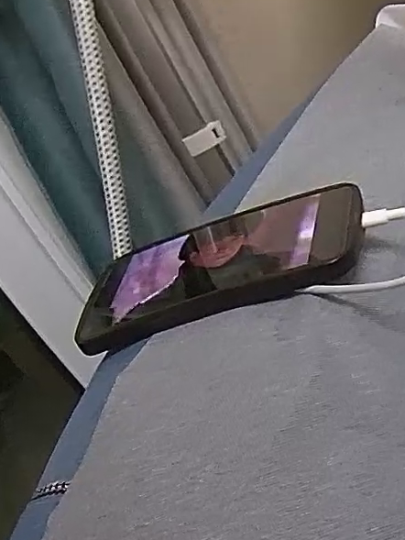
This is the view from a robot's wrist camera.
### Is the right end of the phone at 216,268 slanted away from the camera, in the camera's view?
Nope.

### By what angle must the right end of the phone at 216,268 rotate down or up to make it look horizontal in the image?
Turn it 19° down.

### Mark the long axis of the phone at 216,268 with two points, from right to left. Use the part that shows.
367,222 and 71,326

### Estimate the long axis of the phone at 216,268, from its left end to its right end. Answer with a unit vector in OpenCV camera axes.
x=0.89, y=-0.27, z=-0.36

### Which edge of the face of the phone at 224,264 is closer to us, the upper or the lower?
The lower edge.

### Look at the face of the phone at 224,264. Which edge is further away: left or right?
The left edge.

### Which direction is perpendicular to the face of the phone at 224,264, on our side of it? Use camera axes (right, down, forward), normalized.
x=-0.43, y=-0.76, z=-0.49

